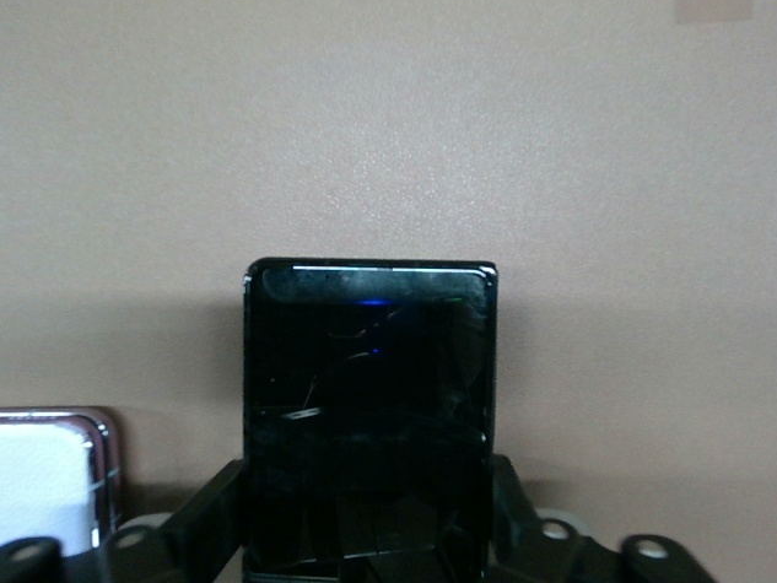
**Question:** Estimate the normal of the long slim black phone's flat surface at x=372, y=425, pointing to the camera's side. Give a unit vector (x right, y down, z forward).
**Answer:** x=0.01, y=0.06, z=-1.00

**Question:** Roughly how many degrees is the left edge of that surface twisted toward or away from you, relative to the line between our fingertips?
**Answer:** Toward by 2 degrees.

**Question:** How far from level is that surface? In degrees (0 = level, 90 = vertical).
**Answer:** 1 degree.

